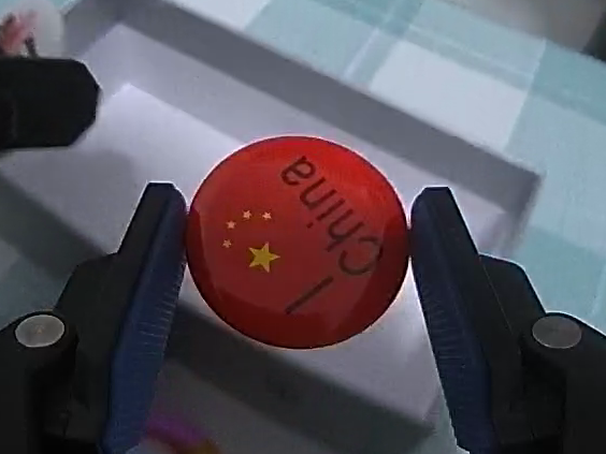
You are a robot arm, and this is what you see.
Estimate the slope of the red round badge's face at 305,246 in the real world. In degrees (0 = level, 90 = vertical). 14 deg
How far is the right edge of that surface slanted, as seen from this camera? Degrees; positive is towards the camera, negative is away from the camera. -5
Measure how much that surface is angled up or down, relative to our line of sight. up by 14 deg
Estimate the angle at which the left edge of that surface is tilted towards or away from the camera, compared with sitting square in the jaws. towards the camera by 4 deg
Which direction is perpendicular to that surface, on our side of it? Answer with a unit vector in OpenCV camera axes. (0.07, -0.27, -0.96)
